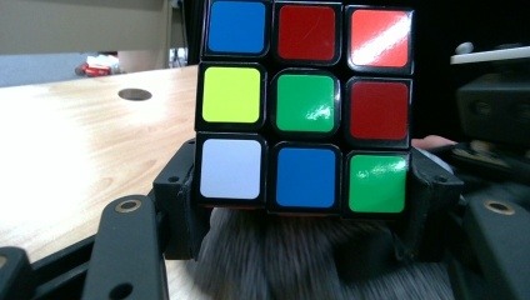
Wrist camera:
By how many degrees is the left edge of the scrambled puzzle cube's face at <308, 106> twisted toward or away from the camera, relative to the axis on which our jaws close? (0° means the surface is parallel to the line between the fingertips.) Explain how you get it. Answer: Normal (right, down, forward): x=-0.04, y=-0.01, z=-1.00
Line between the fingertips: x=1.00, y=0.00, z=0.00
Result: 3 deg away
